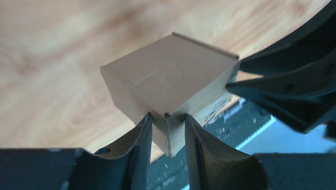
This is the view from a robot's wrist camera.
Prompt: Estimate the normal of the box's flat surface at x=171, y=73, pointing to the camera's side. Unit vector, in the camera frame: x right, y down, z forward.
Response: [-0.03, -0.70, -0.72]

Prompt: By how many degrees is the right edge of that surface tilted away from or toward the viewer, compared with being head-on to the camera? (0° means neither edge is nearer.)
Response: Toward the viewer by 2°.

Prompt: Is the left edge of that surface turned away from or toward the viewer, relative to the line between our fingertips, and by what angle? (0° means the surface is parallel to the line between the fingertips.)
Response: Away from the viewer by 2°.

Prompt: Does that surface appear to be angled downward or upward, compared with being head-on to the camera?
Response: Upward.

